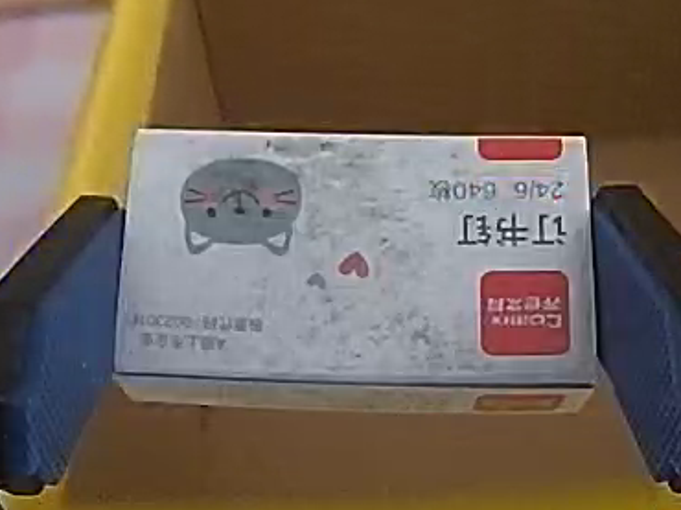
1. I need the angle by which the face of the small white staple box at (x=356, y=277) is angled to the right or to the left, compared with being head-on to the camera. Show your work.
Normal (right, down, forward): x=-0.04, y=-0.32, z=-0.95
Result: left by 2°
